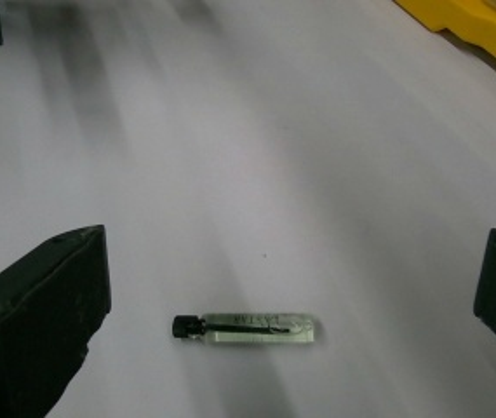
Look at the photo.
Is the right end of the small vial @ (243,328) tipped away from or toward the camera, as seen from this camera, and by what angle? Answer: 3° toward
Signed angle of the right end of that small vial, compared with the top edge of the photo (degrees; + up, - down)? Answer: 0
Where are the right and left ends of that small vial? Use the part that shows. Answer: (314,328) and (172,327)
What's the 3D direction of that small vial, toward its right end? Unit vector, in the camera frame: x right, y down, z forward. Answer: (1.00, 0.00, -0.05)
